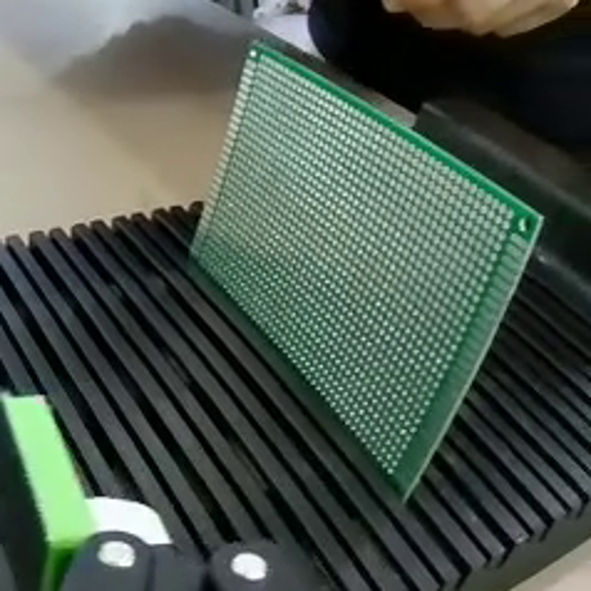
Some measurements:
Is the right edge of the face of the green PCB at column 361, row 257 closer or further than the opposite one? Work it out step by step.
Normal (right, down, forward): [-0.75, 0.00, -0.67]
Result: closer

